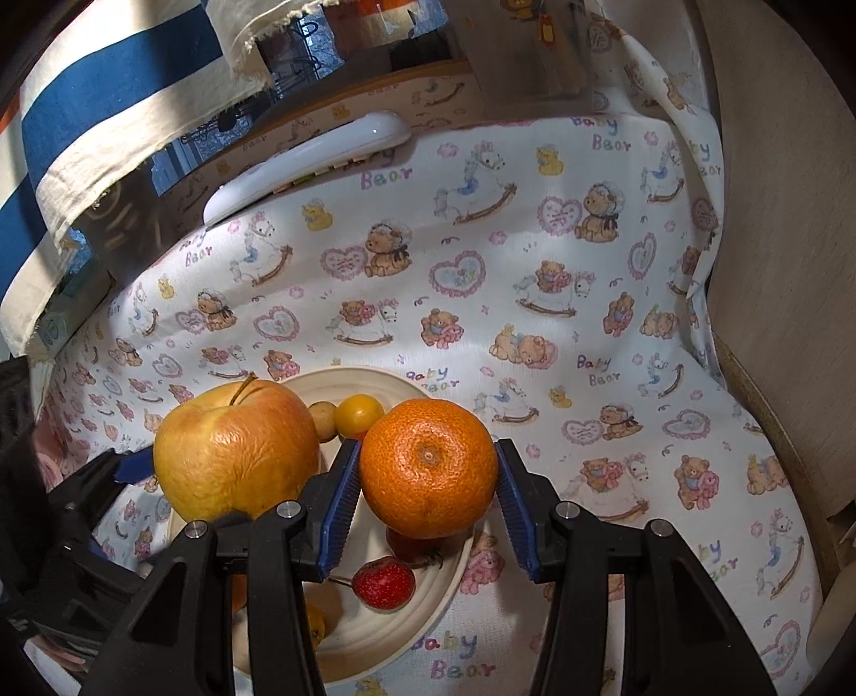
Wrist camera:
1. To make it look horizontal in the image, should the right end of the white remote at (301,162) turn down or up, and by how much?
turn it down by 24 degrees
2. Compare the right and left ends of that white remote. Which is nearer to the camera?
the right end
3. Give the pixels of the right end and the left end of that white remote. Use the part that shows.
(408,123) and (201,217)
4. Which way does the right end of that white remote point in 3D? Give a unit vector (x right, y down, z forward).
x=0.96, y=-0.15, z=-0.23
